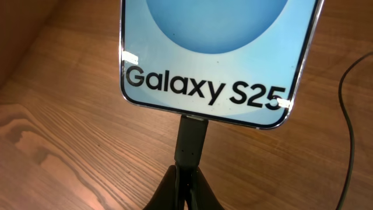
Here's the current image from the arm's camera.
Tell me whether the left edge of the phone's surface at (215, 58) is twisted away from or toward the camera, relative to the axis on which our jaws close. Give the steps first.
Normal (right, down, forward): x=-0.20, y=0.17, z=-0.97
Line between the fingertips: x=1.00, y=0.01, z=0.00
Result: away
